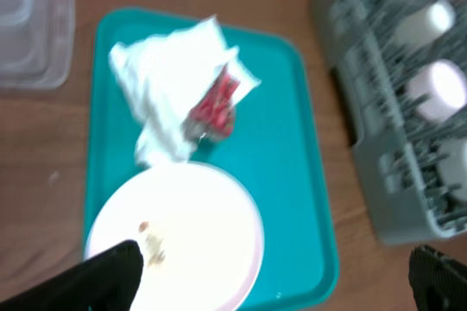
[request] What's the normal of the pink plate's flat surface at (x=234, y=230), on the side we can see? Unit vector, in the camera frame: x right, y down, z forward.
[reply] x=0.30, y=-0.30, z=-0.91
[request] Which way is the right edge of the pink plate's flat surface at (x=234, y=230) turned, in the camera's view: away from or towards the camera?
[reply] away
